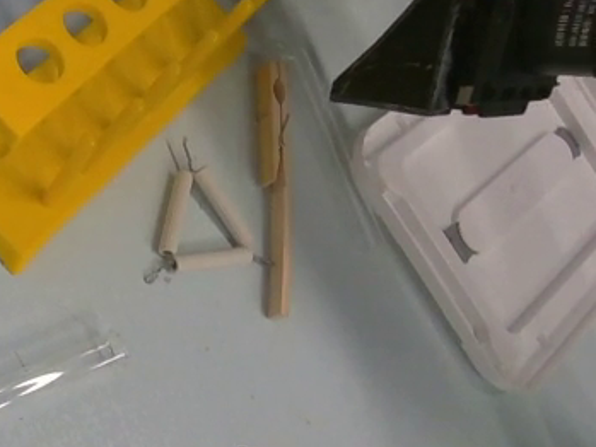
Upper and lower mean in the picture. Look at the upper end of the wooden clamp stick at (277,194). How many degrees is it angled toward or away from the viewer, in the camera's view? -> 21° away
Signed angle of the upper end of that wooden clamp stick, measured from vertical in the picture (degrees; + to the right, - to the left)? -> -3
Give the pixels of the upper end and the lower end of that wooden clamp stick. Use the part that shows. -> (270,61) and (283,317)
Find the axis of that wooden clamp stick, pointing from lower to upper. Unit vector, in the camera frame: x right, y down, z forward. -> x=-0.07, y=-0.95, z=0.31
